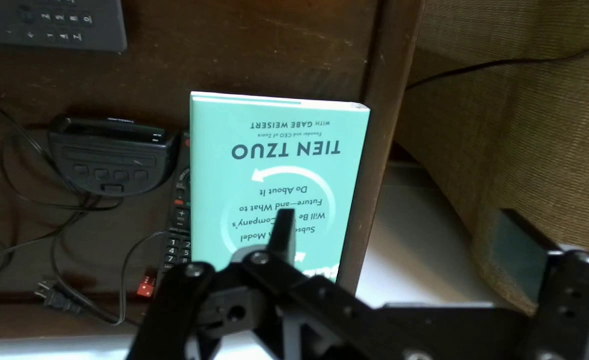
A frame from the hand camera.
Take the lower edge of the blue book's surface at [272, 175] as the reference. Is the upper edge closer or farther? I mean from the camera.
Closer
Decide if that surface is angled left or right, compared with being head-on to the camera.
Right
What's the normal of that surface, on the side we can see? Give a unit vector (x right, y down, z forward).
x=0.26, y=0.39, z=-0.88
